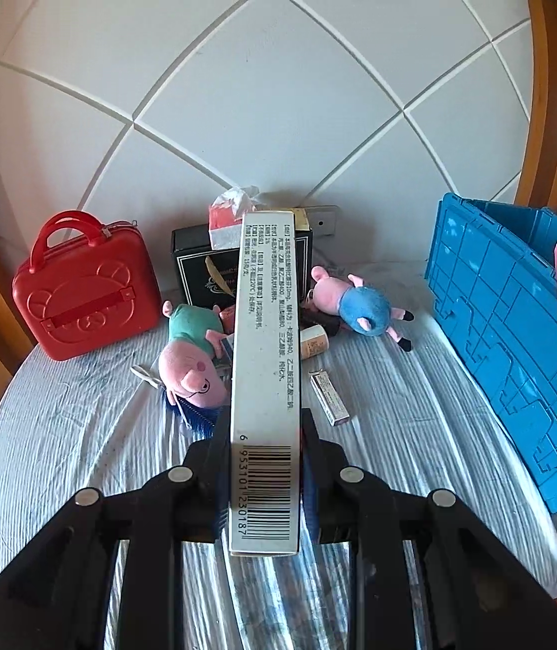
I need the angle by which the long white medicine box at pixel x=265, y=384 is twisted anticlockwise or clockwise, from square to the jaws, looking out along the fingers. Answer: 1° clockwise
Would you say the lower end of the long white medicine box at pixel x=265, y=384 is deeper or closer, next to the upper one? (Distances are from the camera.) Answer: Closer
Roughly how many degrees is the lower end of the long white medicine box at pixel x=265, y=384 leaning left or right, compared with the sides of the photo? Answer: 1° left
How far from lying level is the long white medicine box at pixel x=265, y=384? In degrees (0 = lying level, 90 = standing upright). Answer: 25°
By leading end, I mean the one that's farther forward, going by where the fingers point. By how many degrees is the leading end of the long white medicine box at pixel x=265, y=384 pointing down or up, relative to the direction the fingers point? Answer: 56° up
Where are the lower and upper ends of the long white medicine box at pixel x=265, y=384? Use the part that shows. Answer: x=262, y=555 and x=267, y=211
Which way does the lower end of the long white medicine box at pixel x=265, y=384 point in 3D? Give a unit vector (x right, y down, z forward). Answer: x=0.00, y=0.93, z=-0.37
